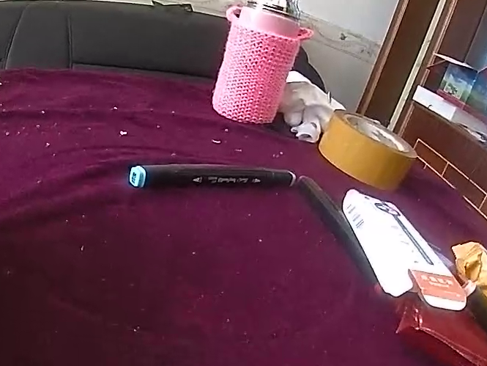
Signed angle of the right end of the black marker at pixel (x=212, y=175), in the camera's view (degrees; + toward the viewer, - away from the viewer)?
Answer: -39
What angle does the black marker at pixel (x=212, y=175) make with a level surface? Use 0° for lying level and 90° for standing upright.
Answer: 1°
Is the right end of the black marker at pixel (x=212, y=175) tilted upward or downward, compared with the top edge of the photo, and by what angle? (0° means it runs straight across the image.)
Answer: down by 1°
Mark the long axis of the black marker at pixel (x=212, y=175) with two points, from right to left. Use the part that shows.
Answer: (x=295, y=180) and (x=129, y=176)
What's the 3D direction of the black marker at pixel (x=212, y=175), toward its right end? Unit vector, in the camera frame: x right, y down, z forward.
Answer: x=0.75, y=0.01, z=0.66
